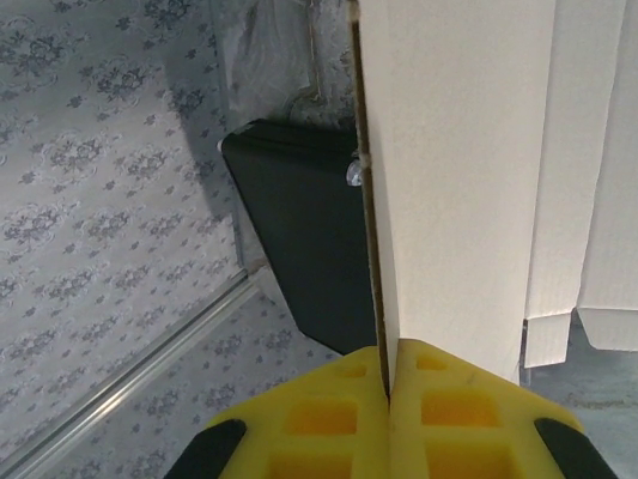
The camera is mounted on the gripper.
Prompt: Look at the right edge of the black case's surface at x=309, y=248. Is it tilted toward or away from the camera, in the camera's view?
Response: toward

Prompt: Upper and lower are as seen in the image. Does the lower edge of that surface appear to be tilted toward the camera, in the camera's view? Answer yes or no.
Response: no

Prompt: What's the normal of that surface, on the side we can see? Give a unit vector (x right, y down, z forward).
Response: (-0.67, 0.58, -0.46)

